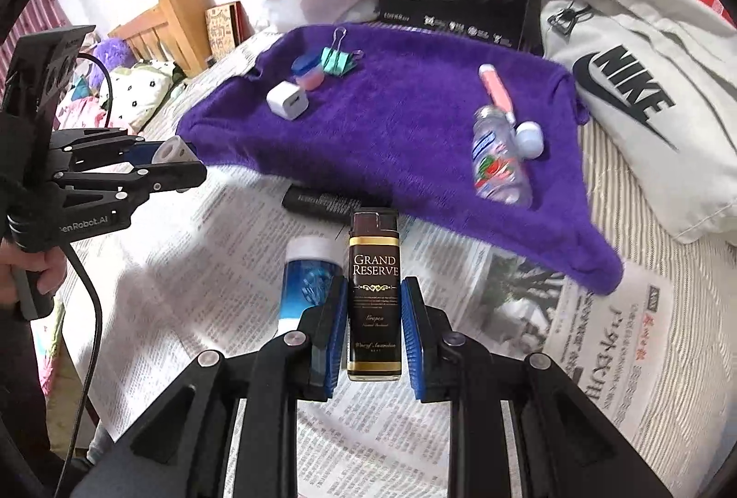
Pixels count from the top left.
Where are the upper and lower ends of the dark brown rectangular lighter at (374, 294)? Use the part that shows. (370, 207) and (377, 381)
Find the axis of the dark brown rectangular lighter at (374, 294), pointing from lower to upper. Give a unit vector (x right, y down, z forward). (-0.03, -0.94, 0.35)
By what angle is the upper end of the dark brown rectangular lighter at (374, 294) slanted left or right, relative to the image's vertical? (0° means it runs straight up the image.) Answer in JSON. {"direction": "left", "degrees": 2}
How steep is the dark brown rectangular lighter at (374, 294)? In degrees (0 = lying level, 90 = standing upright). 1 degree
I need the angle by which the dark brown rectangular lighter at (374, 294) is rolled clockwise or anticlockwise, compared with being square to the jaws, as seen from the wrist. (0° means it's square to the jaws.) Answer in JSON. {"direction": "anticlockwise", "degrees": 3}
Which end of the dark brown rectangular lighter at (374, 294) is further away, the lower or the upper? the upper end
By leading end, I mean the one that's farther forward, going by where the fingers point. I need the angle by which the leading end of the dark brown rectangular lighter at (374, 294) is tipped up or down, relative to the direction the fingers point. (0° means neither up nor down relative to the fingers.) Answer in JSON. {"direction": "up", "degrees": 47}
